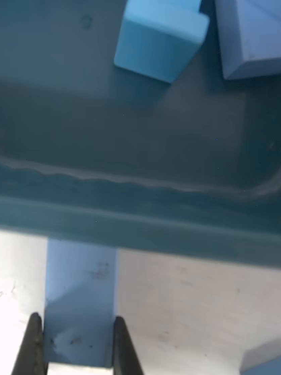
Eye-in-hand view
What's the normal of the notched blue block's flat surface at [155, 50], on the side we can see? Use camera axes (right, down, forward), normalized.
(-0.22, 0.95, -0.22)
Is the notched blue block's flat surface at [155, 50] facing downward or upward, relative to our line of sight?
Down
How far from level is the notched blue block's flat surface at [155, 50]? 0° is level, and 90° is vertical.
82°
